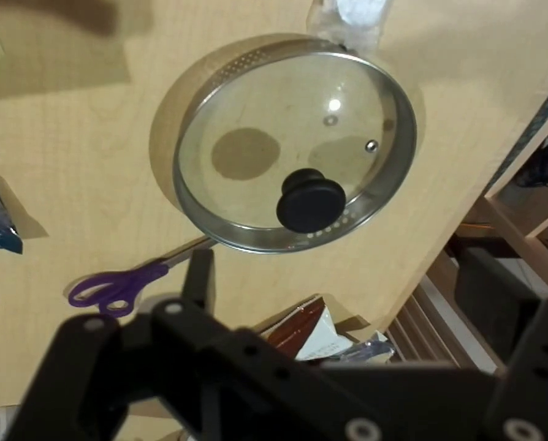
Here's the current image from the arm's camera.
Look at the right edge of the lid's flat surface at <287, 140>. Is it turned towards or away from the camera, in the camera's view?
away

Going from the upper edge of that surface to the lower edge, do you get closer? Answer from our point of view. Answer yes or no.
no

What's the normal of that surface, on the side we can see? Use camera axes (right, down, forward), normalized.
x=0.19, y=0.70, z=-0.69

